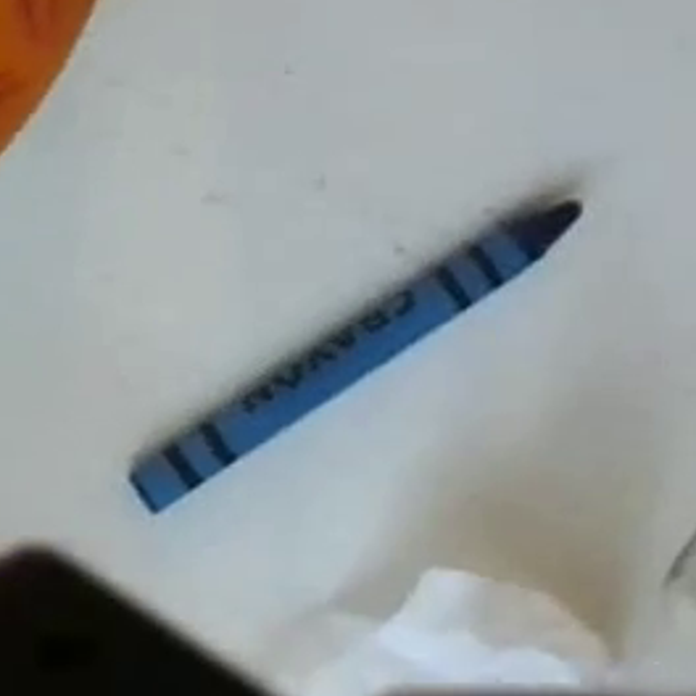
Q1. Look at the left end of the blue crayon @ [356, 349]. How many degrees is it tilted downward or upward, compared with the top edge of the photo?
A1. 33 degrees down

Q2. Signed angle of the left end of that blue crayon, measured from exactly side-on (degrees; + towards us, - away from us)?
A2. 8

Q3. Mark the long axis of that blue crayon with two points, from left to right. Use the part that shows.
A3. [136, 494] and [578, 203]

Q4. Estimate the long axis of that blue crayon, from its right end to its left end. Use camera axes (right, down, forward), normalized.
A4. (-0.83, 0.55, -0.13)

